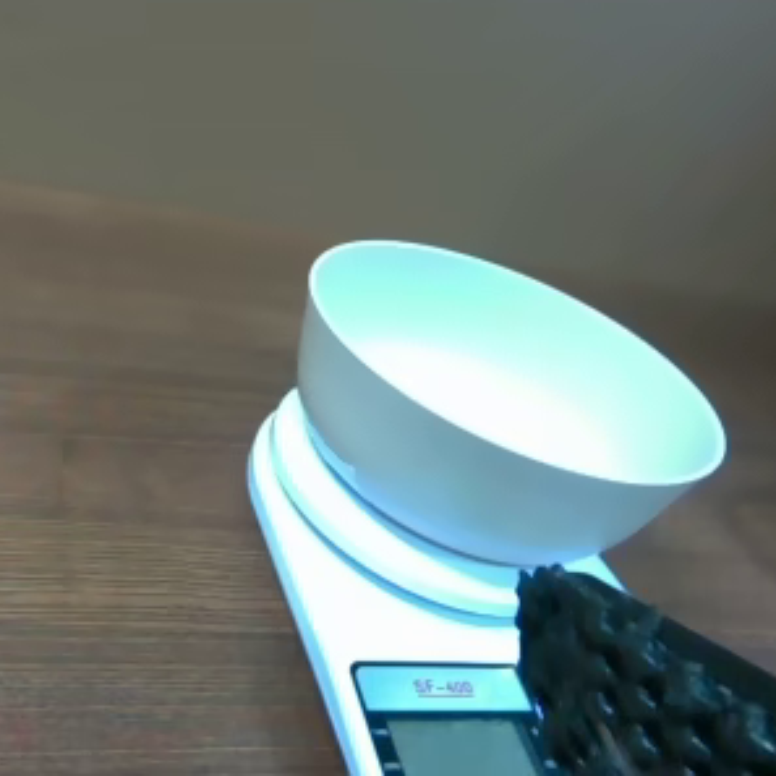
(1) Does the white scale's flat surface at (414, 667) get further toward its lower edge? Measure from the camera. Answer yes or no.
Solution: No
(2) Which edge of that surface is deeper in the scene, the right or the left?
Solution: The right edge
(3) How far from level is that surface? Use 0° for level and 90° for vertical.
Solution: 5°
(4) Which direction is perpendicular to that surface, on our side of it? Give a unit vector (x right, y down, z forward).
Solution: [0.38, -0.75, -0.55]
